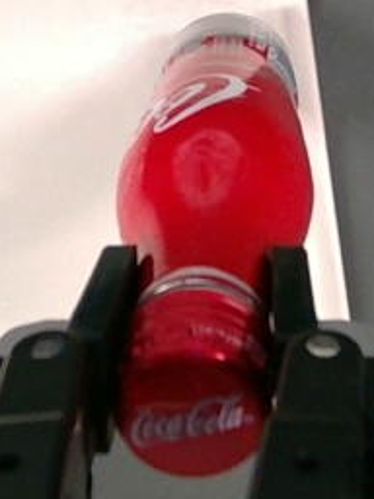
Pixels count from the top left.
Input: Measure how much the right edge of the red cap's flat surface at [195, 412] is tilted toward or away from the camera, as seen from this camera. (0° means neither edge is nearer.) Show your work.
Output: Normal (right, down, forward): (-0.05, 0.49, -0.87)
Result: 2 degrees toward
